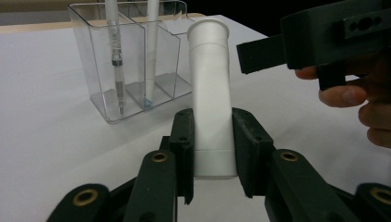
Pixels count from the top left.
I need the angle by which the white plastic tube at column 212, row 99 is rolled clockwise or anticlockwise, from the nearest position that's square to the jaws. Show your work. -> Ends: upper column 205, row 18; lower column 218, row 178
Axis, lower to upper (right, down, forward): (-0.04, -0.93, 0.37)
Fingers: (0.00, -0.30, 0.95)
Result: Anticlockwise by 3°.
